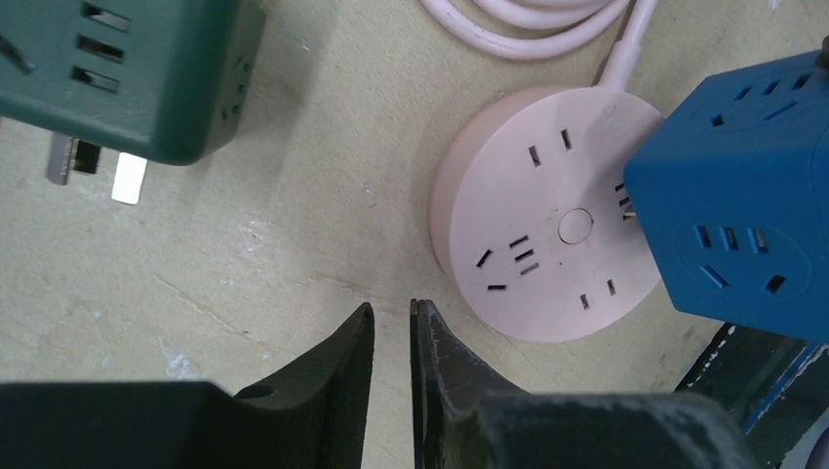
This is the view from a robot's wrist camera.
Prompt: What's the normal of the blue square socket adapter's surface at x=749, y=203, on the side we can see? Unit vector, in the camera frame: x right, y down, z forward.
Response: x=-0.80, y=0.53, z=-0.29

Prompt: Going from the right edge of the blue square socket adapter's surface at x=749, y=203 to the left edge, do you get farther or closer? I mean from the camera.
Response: farther

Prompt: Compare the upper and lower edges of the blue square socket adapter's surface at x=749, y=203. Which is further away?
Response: the lower edge

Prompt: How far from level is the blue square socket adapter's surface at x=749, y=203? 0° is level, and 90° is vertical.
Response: 74°

